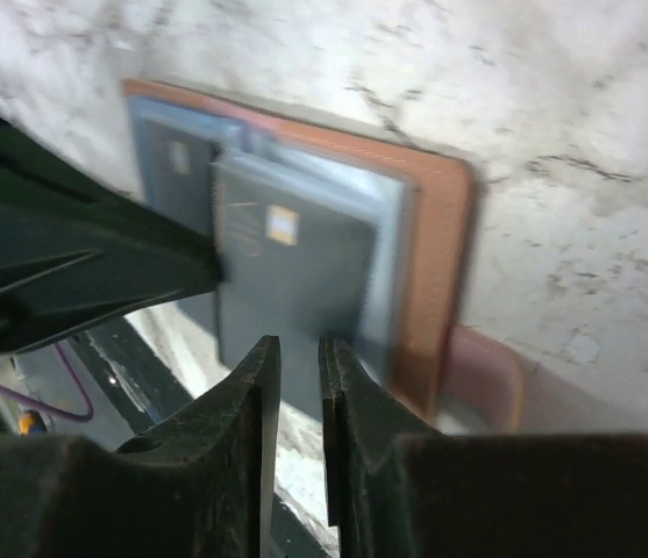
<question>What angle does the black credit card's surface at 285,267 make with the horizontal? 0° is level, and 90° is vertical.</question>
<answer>10 deg</answer>
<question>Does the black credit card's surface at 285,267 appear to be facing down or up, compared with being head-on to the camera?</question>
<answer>Down</answer>
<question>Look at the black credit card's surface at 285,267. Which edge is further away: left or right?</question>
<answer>The left edge</answer>
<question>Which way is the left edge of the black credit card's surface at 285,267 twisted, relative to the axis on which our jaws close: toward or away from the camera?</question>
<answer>Away from the camera</answer>
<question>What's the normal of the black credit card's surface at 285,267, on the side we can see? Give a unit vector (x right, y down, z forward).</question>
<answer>x=-0.60, y=0.34, z=-0.72</answer>
